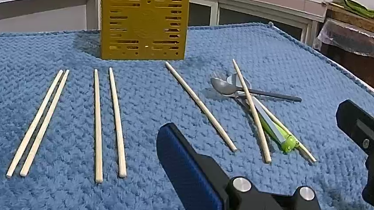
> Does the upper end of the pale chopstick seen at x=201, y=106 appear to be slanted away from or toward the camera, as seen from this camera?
Away from the camera.
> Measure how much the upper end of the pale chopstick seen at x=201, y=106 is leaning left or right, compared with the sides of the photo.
Left by 38°.
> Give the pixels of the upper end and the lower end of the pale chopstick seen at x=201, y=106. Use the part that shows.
x=164, y=62 and x=236, y=151
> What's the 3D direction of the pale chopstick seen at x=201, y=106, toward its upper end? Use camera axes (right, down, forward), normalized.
(-0.41, -0.53, 0.74)
